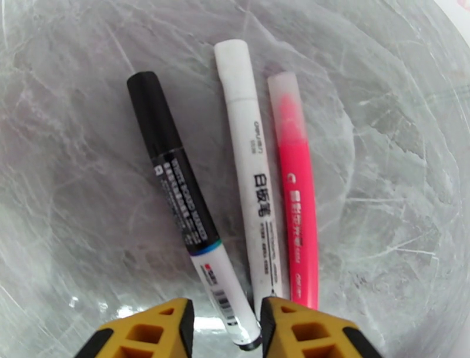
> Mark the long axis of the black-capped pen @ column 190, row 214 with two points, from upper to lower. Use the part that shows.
column 138, row 72 and column 255, row 348
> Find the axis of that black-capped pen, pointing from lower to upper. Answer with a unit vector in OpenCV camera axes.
(-0.37, -0.93, -0.08)
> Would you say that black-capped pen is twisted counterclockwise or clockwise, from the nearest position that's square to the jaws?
Counterclockwise.
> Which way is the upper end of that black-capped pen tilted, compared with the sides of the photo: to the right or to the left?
To the left.
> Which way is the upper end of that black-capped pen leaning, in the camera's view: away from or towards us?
Towards us.
